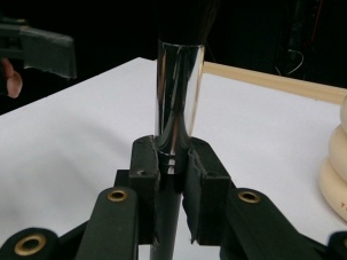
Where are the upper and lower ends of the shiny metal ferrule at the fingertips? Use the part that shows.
185,43 and 168,173

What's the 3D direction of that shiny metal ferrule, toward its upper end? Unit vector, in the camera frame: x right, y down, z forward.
x=0.10, y=-0.86, z=-0.49

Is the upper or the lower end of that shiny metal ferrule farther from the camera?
the lower end

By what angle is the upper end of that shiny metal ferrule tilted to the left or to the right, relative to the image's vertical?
to the right by 7 degrees

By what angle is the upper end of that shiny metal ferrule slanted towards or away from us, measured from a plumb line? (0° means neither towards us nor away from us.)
away from us by 4 degrees

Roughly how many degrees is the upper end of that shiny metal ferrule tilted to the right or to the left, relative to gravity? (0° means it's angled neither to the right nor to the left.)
to the right by 11 degrees

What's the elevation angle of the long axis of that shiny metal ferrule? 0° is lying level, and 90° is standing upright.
78 degrees

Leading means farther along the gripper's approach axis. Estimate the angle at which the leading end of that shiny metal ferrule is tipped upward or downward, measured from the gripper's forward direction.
downward by 75 degrees

